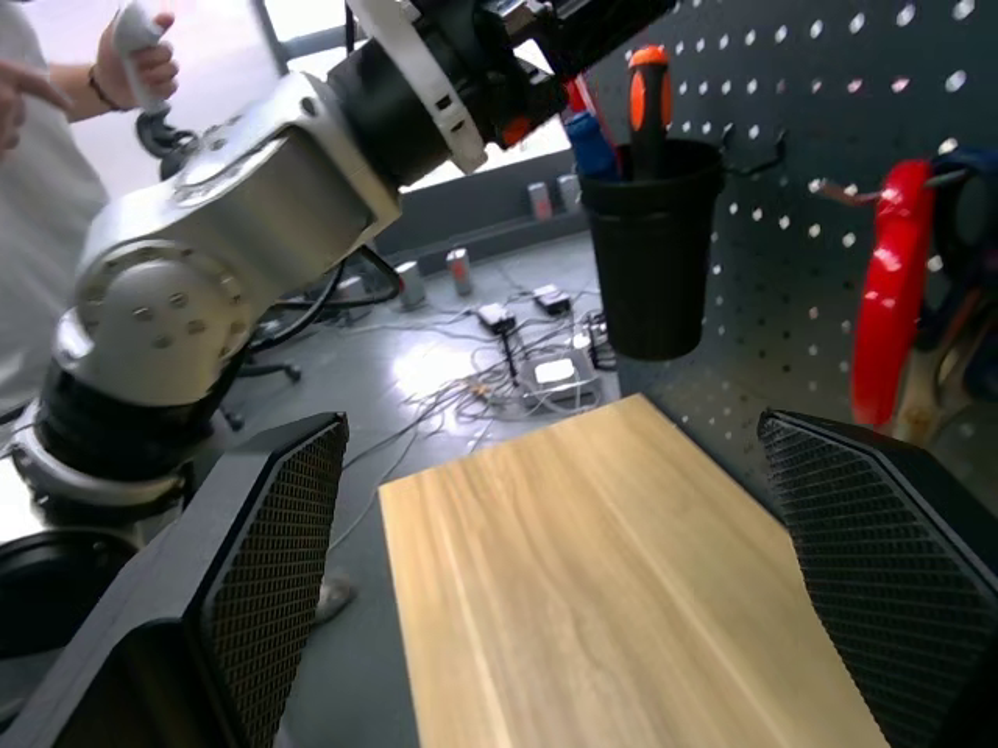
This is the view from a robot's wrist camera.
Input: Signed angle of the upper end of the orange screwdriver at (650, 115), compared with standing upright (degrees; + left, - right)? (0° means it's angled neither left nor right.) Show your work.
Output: Ends: upper (653, 45); lower (647, 179)
Axis, lower to upper (right, down, forward): x=0.00, y=-0.98, z=-0.18
Up: x=-0.20, y=-0.87, z=-0.45
Result: -8
